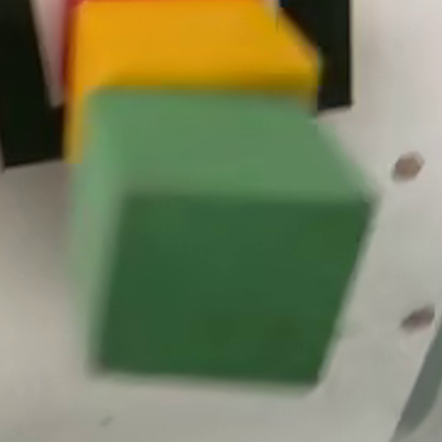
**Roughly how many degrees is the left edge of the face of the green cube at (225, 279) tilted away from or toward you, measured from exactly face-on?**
toward by 13°

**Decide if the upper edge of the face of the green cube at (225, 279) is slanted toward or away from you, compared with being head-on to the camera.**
toward

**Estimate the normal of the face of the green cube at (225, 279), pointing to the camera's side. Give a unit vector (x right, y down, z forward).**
(0.19, 0.53, -0.83)

